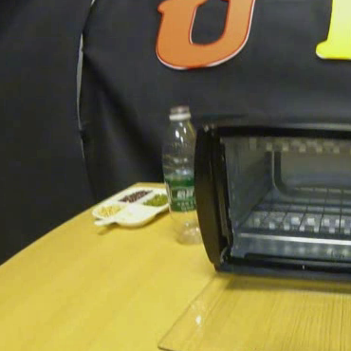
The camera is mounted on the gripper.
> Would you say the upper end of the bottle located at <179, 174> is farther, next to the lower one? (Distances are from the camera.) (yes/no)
No
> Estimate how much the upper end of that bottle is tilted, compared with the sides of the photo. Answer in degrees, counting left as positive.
3
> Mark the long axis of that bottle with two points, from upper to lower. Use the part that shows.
<179, 105> and <187, 243>
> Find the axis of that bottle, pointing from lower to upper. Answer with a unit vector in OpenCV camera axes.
x=-0.08, y=-0.99, z=-0.14
